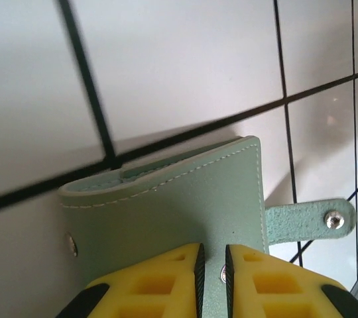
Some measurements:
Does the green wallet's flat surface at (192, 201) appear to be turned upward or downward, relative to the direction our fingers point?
upward
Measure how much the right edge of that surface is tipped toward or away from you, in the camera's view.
away from me by 36 deg
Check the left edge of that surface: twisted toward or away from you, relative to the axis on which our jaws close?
toward me
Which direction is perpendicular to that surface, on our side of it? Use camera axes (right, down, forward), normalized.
[0.54, 0.07, -0.84]
